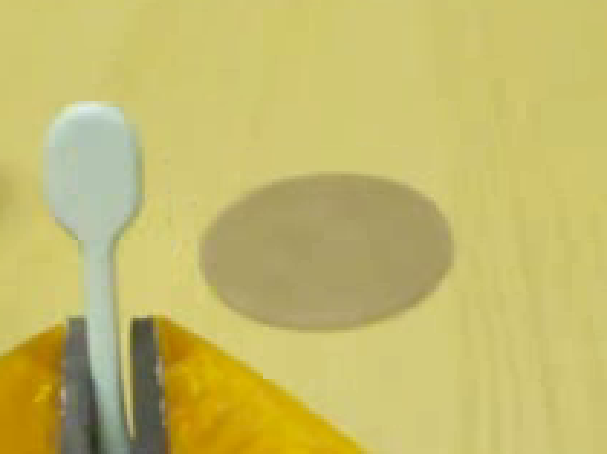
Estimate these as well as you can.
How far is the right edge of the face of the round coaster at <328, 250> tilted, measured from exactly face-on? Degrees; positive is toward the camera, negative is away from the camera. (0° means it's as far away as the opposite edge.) 4
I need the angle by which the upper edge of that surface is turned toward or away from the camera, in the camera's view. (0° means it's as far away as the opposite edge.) Away by 47 degrees
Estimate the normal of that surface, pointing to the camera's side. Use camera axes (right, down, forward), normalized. x=-0.06, y=-0.75, z=-0.66
